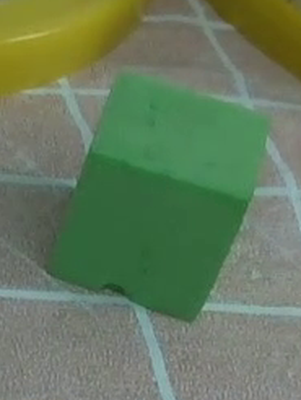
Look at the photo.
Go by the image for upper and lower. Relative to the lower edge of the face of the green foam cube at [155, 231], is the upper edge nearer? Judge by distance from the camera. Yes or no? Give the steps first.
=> Normal (right, down, forward): [-0.13, 0.53, -0.84]
Result: yes
